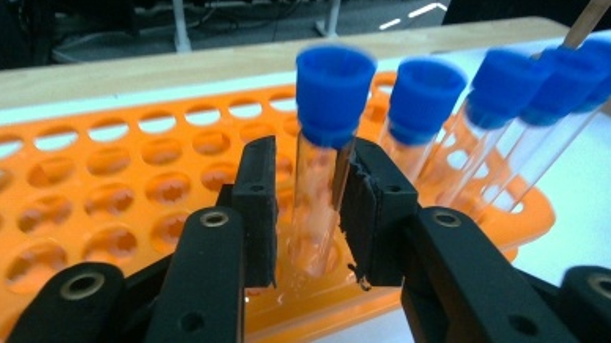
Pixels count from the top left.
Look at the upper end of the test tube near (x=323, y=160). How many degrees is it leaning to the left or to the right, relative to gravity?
to the left by 3°
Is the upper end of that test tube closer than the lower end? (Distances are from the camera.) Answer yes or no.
yes
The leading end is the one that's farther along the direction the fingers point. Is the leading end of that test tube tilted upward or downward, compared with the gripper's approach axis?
downward
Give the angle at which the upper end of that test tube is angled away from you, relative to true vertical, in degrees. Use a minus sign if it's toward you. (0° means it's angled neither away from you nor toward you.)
1
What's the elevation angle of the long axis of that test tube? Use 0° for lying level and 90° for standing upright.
87°
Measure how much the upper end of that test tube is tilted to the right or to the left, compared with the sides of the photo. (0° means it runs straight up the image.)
to the right by 8°
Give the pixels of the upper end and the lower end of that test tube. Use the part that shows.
(x=339, y=46) and (x=306, y=275)
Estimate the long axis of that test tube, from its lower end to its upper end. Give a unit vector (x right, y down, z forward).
(0.07, -0.70, -0.71)
